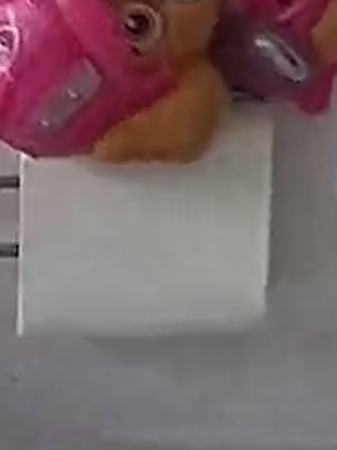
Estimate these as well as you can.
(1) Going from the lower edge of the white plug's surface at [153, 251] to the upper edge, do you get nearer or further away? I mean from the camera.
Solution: nearer
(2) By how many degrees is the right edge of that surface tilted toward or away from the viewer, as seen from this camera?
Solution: 7° away from the viewer
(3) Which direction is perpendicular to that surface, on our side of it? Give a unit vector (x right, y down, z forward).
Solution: [0.12, 0.24, -0.96]
